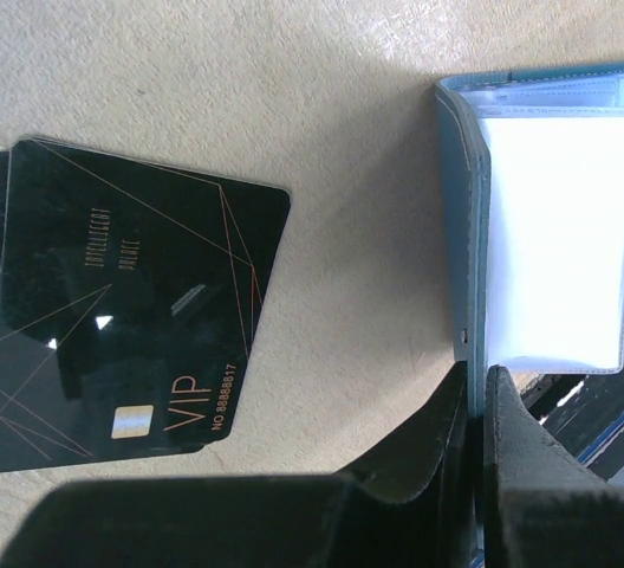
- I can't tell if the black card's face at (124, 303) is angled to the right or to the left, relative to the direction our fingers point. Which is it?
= right
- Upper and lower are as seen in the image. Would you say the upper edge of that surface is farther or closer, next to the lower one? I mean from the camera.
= closer
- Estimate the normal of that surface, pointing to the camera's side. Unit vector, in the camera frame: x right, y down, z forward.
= (0.28, 0.48, -0.83)
